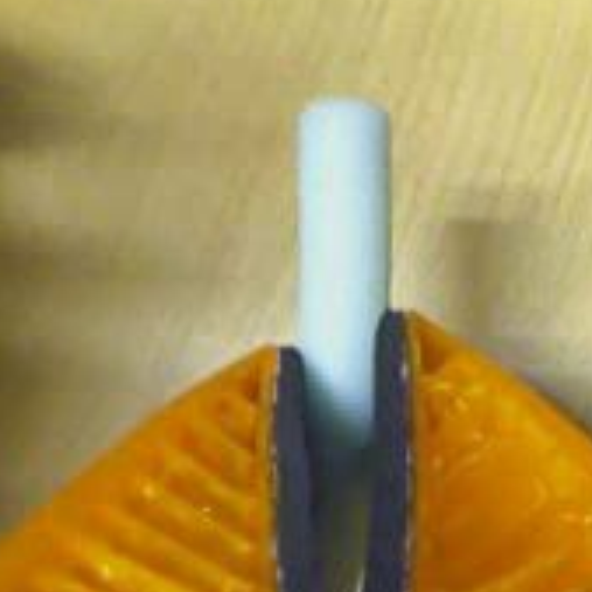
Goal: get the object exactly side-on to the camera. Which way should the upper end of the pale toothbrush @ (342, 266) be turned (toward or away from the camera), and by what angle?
Turn it 10° toward the camera.
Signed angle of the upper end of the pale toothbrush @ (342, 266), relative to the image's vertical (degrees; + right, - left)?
0
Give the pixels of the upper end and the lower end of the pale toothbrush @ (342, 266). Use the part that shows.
(343, 96) and (341, 436)
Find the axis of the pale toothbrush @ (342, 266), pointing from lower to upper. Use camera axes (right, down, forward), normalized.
[0.02, -0.99, 0.14]
